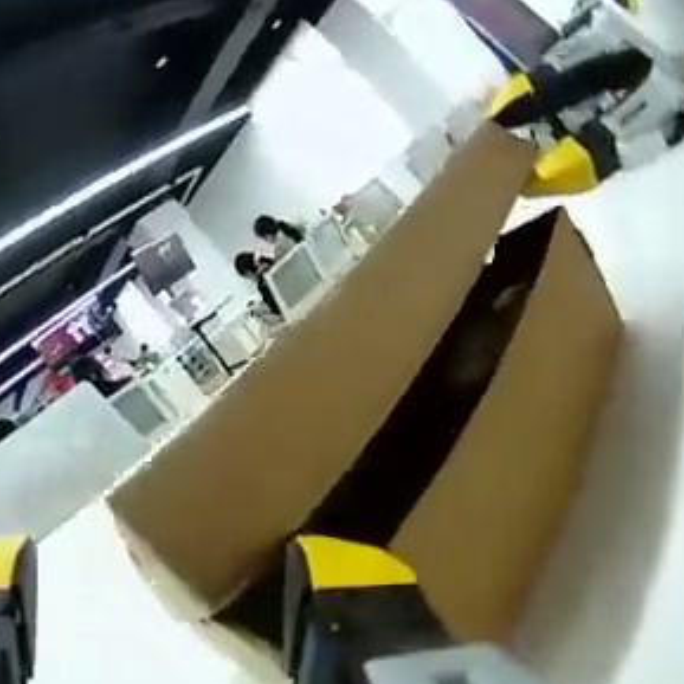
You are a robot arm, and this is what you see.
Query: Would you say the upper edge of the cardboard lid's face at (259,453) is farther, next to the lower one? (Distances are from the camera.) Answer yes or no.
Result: yes
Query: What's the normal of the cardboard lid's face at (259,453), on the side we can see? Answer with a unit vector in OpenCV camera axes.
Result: [0.48, -0.47, -0.74]
